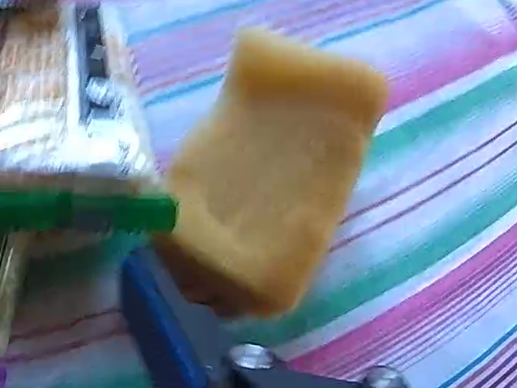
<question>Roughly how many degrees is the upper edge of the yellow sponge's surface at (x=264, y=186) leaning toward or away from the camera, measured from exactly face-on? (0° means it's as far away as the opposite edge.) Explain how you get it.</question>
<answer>Normal (right, down, forward): (0.01, -0.27, -0.96)
Result: 16 degrees away from the camera</answer>
